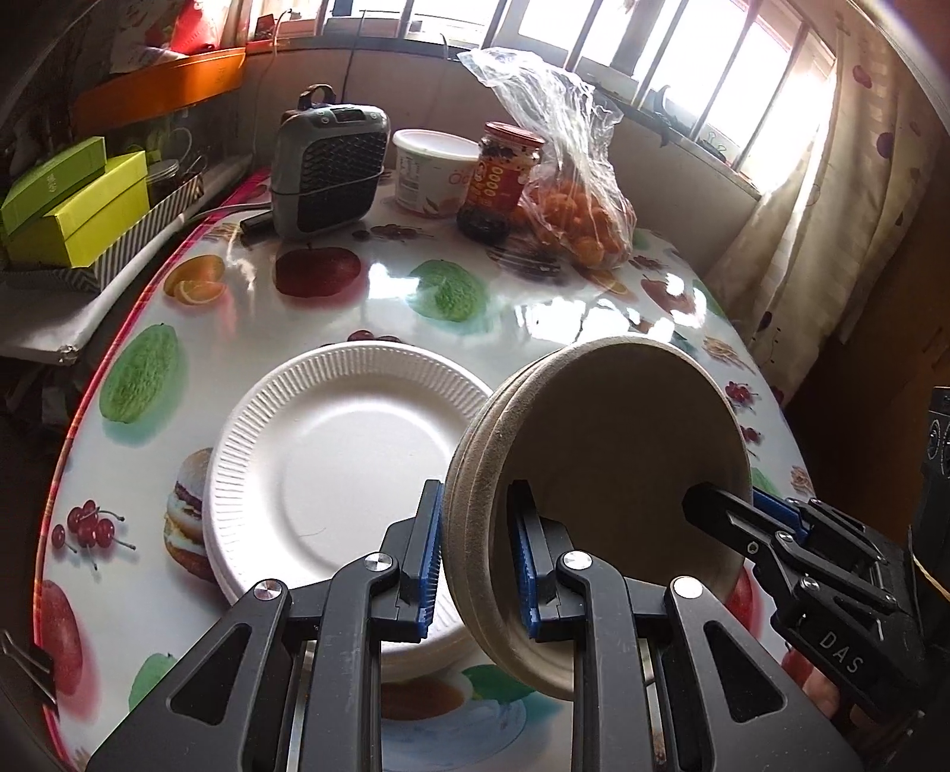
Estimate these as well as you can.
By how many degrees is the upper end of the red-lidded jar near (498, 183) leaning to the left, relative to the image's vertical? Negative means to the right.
-22

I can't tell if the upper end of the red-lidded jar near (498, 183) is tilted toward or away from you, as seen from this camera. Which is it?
toward

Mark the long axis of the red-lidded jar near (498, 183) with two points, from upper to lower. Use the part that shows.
(521, 128) and (476, 240)

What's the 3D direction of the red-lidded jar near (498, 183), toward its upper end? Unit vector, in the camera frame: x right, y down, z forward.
(0.30, -0.60, -0.74)

